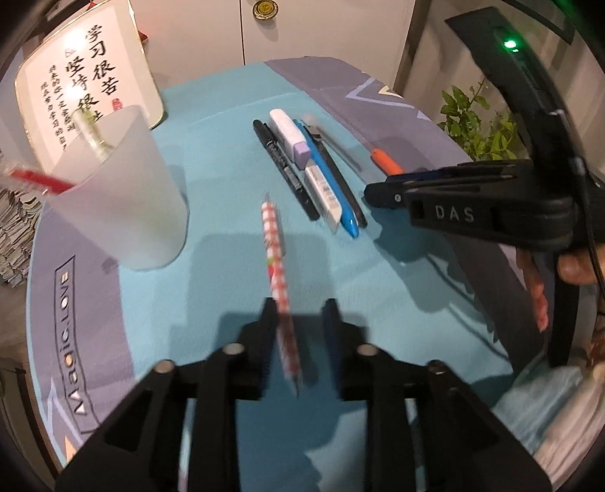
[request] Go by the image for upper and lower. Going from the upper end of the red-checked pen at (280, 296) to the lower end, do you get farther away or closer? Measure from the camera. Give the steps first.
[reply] Ends: lower (296, 396); upper (267, 195)
Axis, upper to lower (right, down, forward): [0.17, 0.87, -0.46]
Result: Closer.
